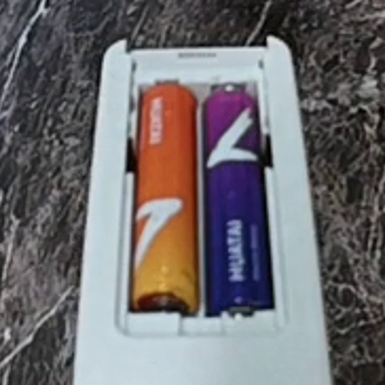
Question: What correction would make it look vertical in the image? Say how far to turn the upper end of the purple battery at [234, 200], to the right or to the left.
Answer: turn it to the right by 2°

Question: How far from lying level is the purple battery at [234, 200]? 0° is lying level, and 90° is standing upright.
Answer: 7°

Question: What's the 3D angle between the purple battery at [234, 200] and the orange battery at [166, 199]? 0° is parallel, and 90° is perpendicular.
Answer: 0°

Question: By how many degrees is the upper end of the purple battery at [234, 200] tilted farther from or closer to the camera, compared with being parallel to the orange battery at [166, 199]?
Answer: 0°

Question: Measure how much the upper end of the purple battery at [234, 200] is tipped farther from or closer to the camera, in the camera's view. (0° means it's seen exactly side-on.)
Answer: farther from the camera by 38°

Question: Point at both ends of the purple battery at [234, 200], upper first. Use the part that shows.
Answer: [229, 88] and [239, 312]

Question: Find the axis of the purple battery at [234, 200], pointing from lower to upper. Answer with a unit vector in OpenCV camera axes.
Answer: [0.00, -0.79, 0.61]

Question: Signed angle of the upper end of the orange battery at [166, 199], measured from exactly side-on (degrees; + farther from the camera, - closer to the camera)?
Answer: 38

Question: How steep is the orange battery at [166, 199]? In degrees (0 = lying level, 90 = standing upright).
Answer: 7°

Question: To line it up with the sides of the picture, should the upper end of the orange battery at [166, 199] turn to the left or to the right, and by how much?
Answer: turn it to the left by 1°

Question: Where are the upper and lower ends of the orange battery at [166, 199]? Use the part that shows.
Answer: [169, 85] and [164, 313]

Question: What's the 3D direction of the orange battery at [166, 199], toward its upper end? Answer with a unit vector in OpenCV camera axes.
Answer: [0.00, -0.79, 0.62]

